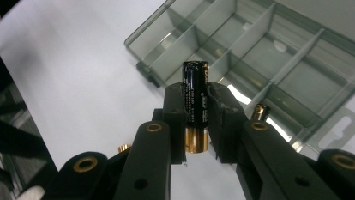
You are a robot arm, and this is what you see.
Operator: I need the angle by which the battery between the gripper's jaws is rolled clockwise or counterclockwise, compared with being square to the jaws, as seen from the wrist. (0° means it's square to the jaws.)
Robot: 2° CCW.
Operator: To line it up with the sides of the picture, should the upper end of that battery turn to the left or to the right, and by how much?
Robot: Turn it 1° right.
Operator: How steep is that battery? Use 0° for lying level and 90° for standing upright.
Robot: 31°.
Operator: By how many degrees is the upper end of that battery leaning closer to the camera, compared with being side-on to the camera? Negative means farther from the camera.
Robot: 17
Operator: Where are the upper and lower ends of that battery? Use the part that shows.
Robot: column 196, row 61 and column 197, row 152
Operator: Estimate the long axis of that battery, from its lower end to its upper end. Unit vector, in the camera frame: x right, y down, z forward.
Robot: (-0.04, -0.97, -0.24)
